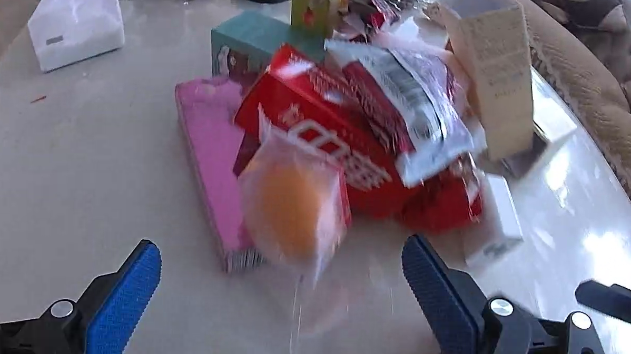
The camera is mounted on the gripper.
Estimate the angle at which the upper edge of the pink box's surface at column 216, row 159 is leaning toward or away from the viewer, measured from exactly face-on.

40° away.

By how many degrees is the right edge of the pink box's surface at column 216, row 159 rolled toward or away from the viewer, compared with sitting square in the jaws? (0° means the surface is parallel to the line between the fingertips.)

3° away.

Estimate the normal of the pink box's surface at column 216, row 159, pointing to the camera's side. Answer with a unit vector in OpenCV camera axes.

[0.15, -0.60, -0.79]

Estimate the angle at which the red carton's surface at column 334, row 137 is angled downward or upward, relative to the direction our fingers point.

16° down.

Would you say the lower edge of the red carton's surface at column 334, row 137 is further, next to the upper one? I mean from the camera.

Yep.

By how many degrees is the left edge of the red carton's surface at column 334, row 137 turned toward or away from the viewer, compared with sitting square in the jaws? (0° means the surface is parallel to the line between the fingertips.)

8° away.

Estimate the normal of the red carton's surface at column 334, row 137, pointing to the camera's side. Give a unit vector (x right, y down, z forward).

[-0.04, 0.57, -0.82]

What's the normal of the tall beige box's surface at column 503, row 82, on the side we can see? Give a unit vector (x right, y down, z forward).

[-0.11, 0.76, -0.64]

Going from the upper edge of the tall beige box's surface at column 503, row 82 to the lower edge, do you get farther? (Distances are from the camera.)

Yep.

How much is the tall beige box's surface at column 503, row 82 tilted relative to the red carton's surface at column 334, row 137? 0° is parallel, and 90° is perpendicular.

16°.

